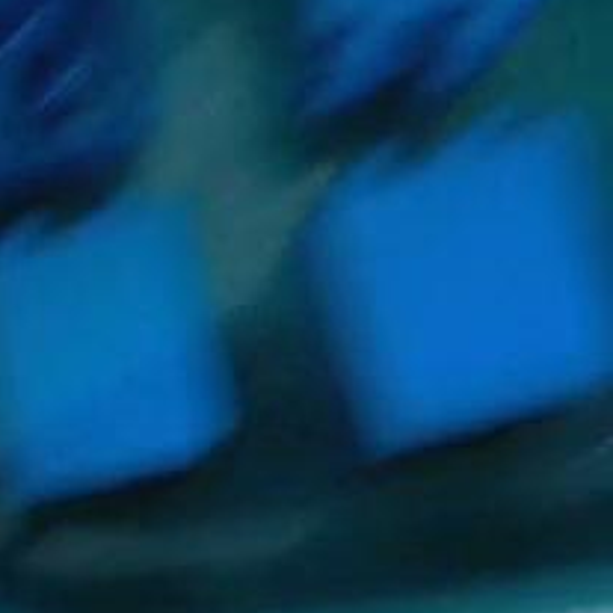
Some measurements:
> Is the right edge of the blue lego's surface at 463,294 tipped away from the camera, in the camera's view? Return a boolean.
True
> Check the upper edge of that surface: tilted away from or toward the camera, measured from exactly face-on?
Away
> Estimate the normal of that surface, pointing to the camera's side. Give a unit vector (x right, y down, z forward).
[0.18, -0.25, -0.95]
